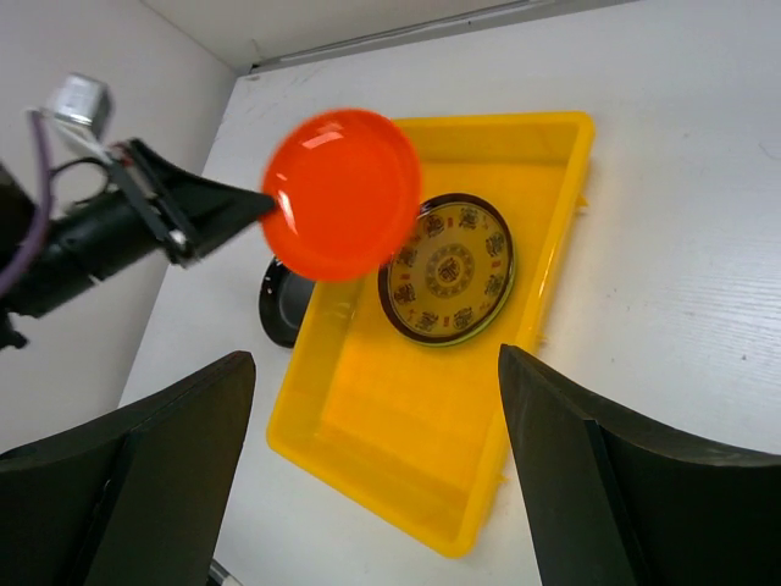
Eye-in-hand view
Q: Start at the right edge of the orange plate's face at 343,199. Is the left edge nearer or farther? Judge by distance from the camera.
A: Farther.
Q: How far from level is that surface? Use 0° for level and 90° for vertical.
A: 18°.
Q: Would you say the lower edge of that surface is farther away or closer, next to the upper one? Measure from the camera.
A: Closer.
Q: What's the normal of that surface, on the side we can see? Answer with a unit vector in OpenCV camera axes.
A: x=-0.32, y=-0.16, z=-0.94
